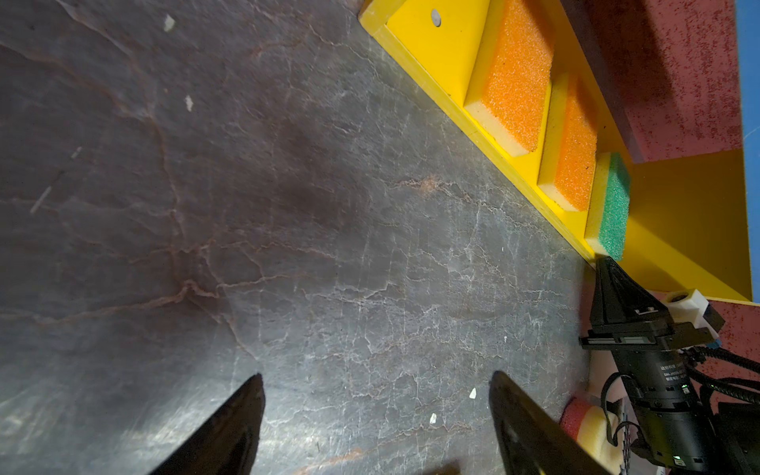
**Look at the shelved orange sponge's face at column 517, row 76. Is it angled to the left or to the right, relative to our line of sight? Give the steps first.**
Normal (right, down, forward): x=0.57, y=0.02, z=-0.82
Result: to the right

